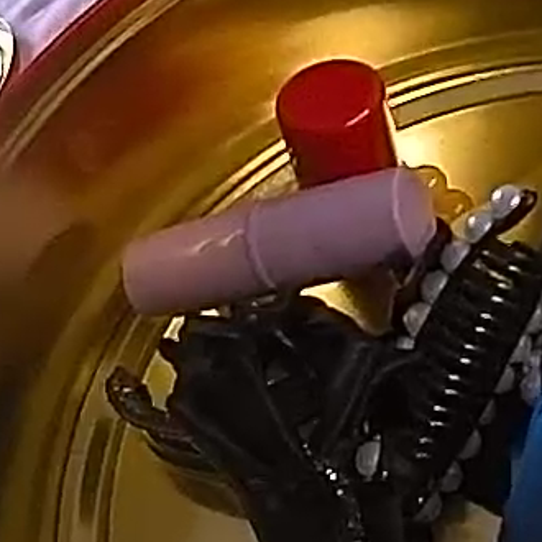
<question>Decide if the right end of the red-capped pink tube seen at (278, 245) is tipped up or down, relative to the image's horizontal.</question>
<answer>Up</answer>
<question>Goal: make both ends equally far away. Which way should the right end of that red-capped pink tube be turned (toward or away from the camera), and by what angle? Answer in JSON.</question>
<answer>{"turn": "away", "degrees": 28}</answer>
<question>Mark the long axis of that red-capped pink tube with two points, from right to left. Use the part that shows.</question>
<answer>(433, 209) and (124, 285)</answer>
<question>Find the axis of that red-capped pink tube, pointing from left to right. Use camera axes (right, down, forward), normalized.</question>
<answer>[0.86, -0.20, -0.47]</answer>
